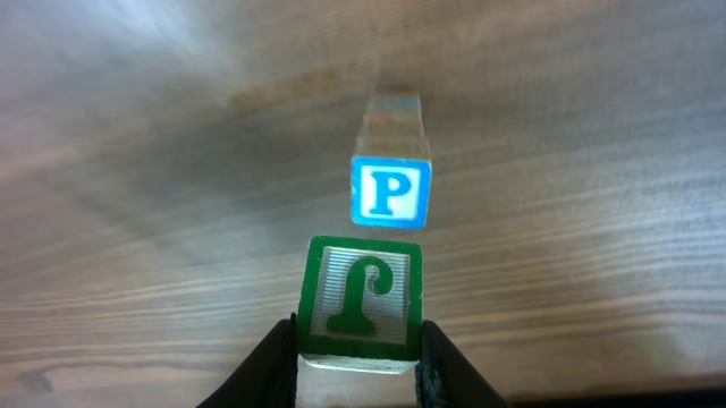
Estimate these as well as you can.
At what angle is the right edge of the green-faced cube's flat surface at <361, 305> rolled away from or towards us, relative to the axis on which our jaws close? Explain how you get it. Normal (right, down, forward): x=0.01, y=-0.52, z=-0.86
Line between the fingertips: x=1.00, y=0.01, z=0.00
Result: 0°
